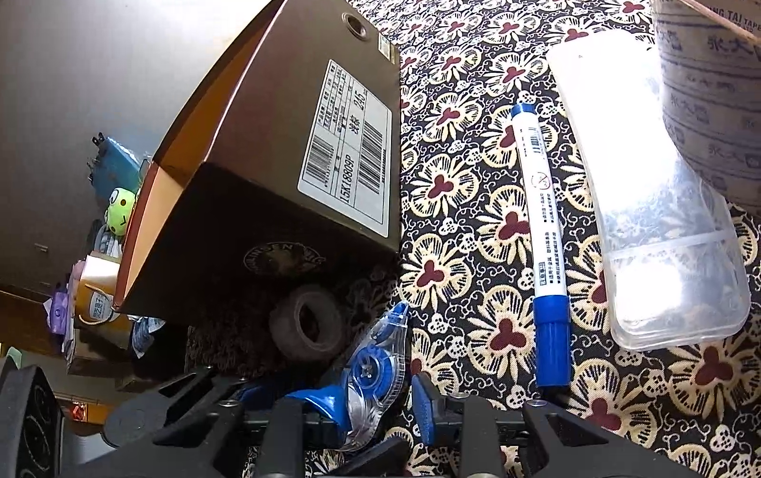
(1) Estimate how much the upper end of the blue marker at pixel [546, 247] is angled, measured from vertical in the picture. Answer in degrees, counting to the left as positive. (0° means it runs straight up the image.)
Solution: 6
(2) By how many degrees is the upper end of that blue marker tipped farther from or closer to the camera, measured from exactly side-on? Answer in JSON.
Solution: {"direction": "farther", "degrees": 25}
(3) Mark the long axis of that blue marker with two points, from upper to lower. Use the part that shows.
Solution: [521, 103] and [552, 394]
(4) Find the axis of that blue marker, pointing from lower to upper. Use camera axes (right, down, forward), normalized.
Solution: [0.05, -0.92, 0.39]
